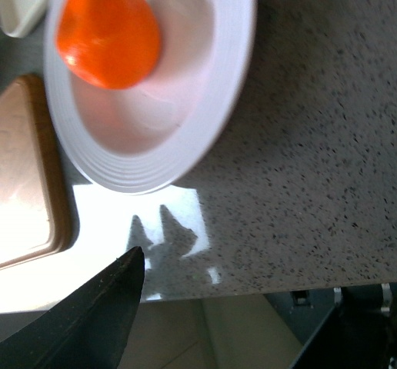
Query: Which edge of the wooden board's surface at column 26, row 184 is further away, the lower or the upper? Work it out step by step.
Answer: Normal (right, down, forward): x=-0.64, y=0.07, z=-0.76
Result: Lower.
